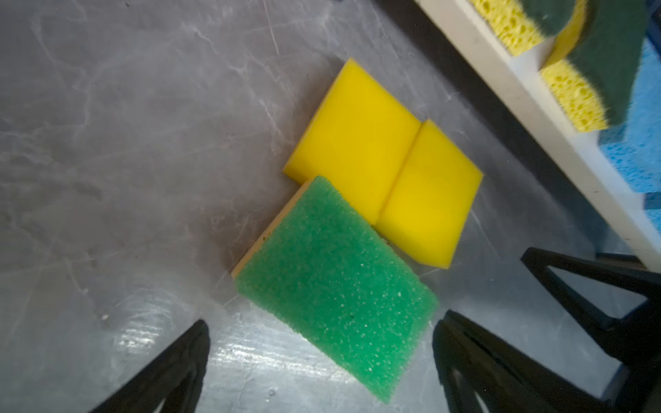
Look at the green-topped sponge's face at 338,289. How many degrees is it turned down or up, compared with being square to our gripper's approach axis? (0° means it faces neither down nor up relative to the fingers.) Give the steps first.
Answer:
Normal (right, down, forward): x=0.39, y=-0.03, z=-0.92
Fingers: x=-0.04, y=-0.46, z=0.89
Result: up by 29°
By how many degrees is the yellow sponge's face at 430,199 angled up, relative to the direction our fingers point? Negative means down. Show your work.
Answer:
Normal (right, down, forward): x=0.36, y=-0.04, z=-0.93
Fingers: x=-0.04, y=-0.46, z=0.89
Result: 30
